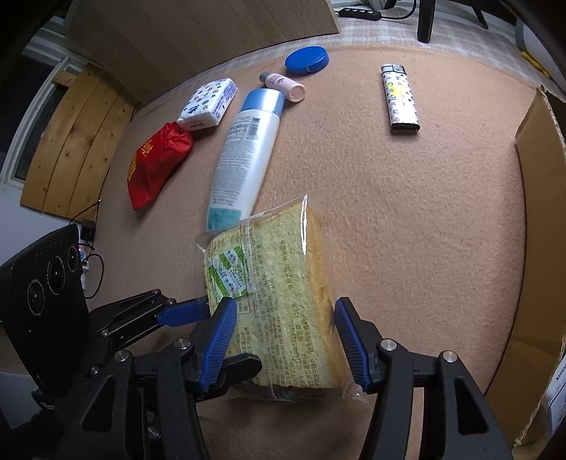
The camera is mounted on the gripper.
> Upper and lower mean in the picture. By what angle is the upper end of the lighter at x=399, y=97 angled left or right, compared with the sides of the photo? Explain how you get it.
Ends: upper x=390, y=63; lower x=406, y=132
Result: left by 13°
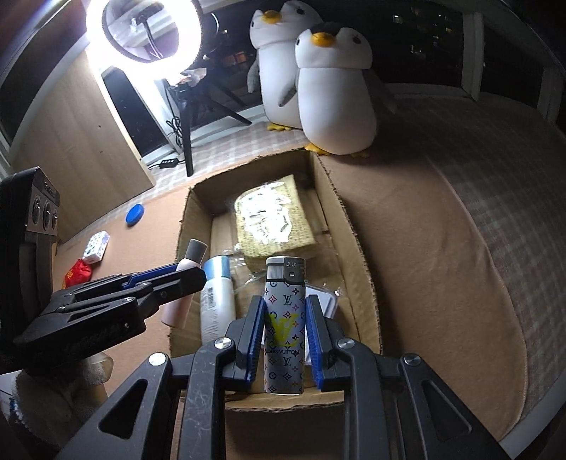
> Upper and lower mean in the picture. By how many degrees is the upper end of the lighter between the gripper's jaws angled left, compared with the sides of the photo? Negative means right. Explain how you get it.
Ends: upper x=286, y=256; lower x=283, y=394
Result: -1
